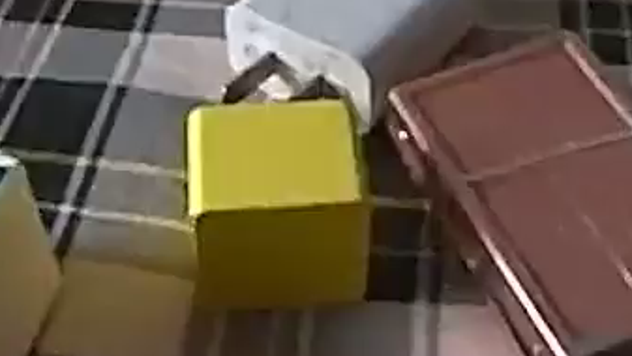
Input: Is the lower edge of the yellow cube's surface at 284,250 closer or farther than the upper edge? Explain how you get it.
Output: Normal (right, down, forward): x=0.08, y=0.70, z=-0.71
Result: farther
